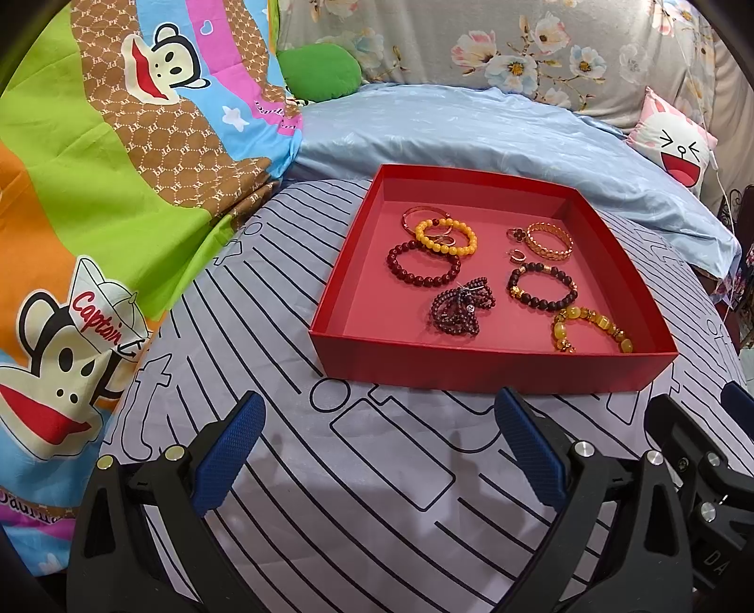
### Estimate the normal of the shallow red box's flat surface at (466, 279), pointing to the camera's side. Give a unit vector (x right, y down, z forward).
(-0.06, -0.66, -0.75)

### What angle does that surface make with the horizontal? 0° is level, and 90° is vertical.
0 degrees.

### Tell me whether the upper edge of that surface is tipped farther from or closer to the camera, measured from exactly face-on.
Farther.

